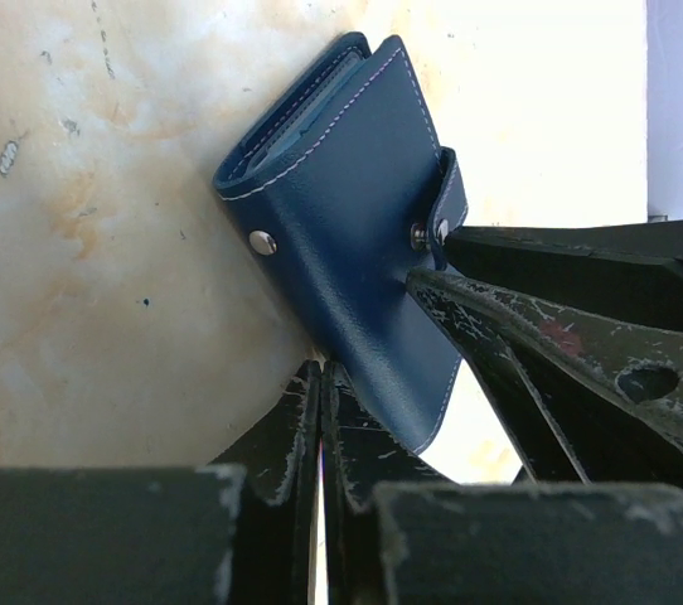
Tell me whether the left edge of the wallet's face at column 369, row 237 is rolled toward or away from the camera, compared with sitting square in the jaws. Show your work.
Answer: Normal (right, down, forward): x=0.78, y=0.07, z=-0.62
Line between the fingertips: x=1.00, y=0.00, z=0.04
Result: Toward.
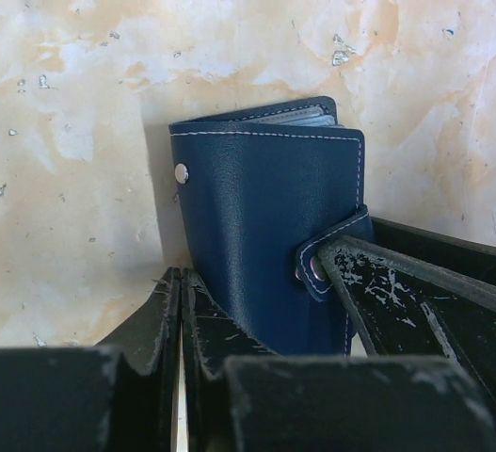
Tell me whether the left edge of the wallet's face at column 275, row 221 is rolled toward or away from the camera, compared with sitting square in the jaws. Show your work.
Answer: Normal (right, down, forward): x=0.50, y=0.14, z=-0.85
Line between the fingertips: x=0.99, y=0.00, z=0.16
Result: Toward.
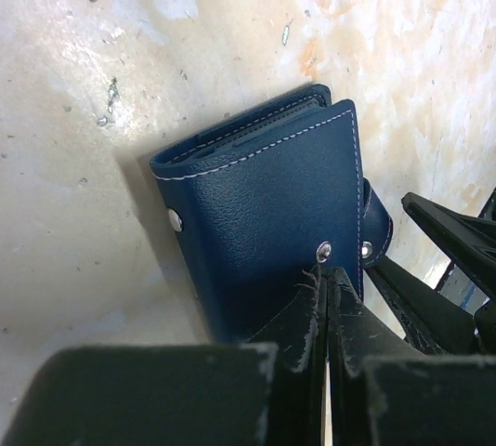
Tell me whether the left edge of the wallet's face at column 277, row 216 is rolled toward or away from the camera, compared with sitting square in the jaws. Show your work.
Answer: Normal (right, down, forward): x=0.58, y=0.31, z=-0.75
Line between the fingertips: x=0.98, y=0.00, z=-0.19
Result: Toward.
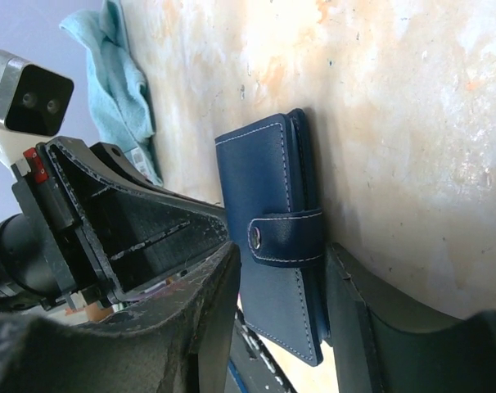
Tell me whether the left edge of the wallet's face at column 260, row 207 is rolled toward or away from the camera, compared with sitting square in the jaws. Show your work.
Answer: Normal (right, down, forward): x=-0.84, y=0.15, z=-0.52
Line between the fingertips: x=0.99, y=0.01, z=-0.12
Result: Away.
